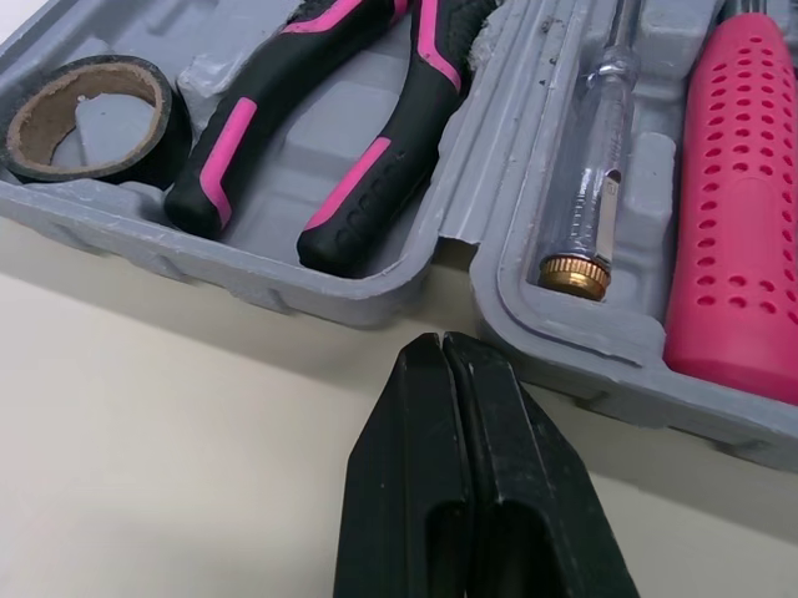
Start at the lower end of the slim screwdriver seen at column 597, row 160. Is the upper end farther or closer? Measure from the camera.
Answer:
Farther.
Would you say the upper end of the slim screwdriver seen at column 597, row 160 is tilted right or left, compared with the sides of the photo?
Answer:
Right.
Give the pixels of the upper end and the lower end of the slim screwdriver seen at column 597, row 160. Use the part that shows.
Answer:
column 628, row 0 and column 571, row 295
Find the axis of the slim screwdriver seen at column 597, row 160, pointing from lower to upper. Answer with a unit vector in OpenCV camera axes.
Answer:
x=0.32, y=-0.84, z=0.44
